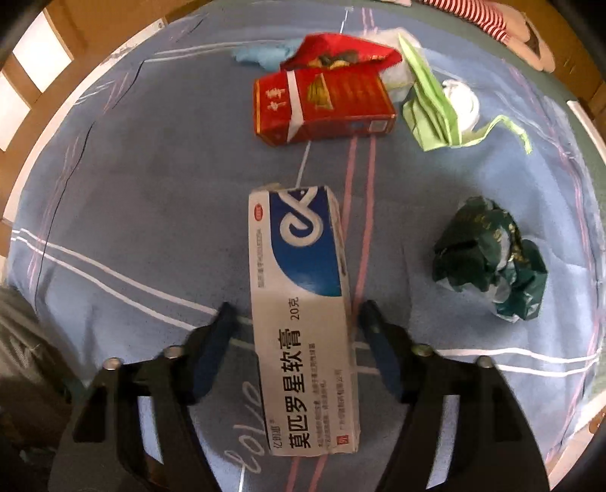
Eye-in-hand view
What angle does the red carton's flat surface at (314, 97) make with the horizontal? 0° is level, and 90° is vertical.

10°.

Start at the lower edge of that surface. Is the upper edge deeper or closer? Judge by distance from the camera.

Deeper.

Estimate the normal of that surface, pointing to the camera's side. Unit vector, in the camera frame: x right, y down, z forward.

(-0.08, -0.12, -0.99)

